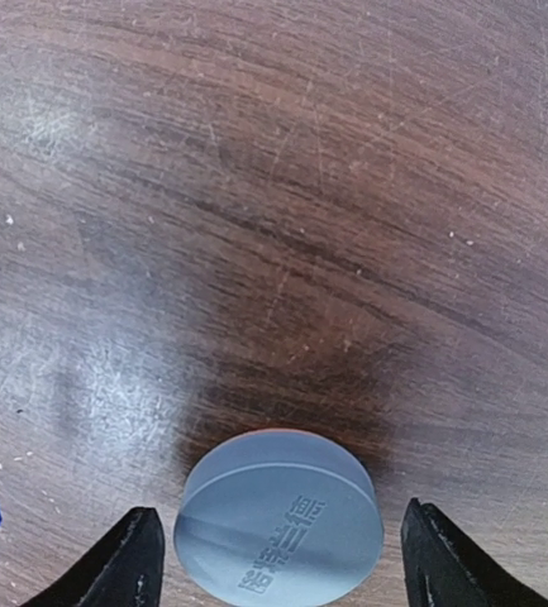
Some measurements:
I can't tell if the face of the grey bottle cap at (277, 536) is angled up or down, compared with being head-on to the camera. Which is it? Down
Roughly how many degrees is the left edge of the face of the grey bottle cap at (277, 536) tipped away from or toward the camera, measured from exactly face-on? Away by 1°
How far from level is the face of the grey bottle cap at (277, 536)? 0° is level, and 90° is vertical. 5°
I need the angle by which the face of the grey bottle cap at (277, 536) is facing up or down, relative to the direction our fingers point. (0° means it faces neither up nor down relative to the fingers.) Up by 18°
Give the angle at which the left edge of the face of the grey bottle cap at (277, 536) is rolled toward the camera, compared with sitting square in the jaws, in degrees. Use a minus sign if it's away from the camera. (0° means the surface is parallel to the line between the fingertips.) 0
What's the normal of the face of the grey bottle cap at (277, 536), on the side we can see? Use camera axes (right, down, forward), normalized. x=-0.02, y=0.10, z=-1.00
